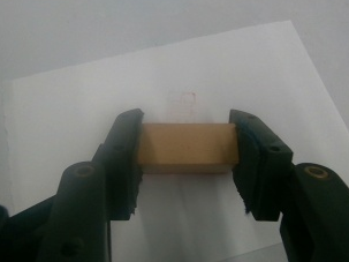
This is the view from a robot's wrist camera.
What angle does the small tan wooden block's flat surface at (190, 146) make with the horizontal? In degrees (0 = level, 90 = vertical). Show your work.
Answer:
Normal (right, down, forward): (0.06, -0.31, -0.95)
Up: (0.03, -0.30, -0.95)
Result: 2 degrees
